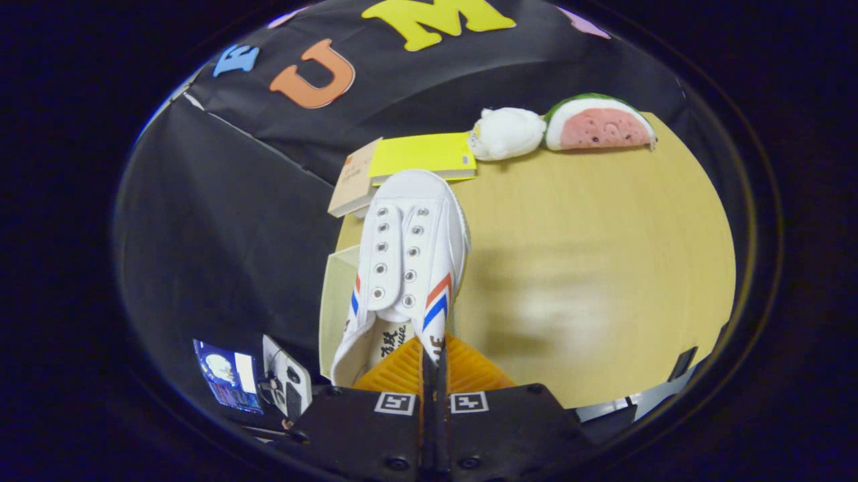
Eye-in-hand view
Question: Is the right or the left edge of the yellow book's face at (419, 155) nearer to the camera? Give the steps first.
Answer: Normal (right, down, forward): (-0.10, -0.42, -0.90)
Result: Right

